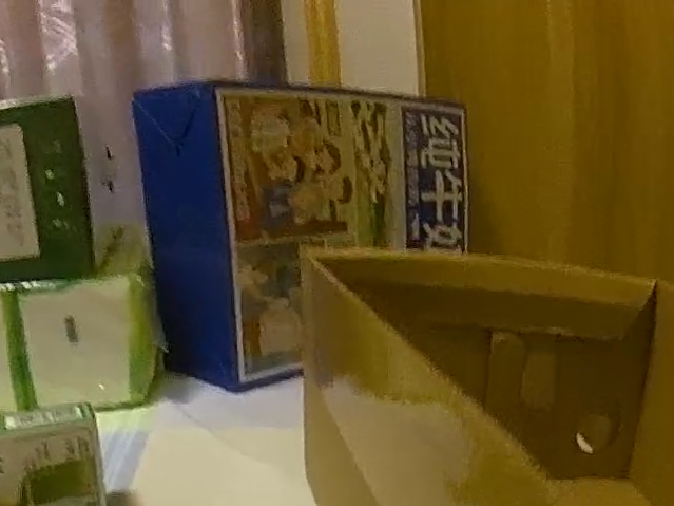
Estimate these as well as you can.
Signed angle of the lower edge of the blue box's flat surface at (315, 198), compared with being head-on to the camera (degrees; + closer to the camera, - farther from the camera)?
-3
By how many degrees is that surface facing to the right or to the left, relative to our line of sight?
45 deg to the right
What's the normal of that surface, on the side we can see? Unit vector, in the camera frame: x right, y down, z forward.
x=0.72, y=0.10, z=-0.69
